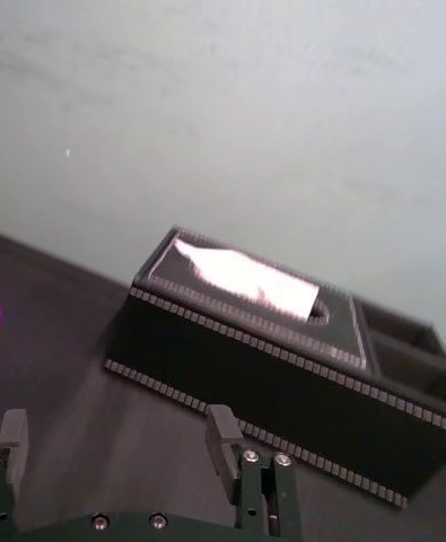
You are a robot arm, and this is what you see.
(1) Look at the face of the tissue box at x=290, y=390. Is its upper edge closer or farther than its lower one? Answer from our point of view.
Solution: closer
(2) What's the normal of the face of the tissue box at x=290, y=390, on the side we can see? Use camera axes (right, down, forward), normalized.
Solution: x=-0.13, y=0.40, z=-0.91
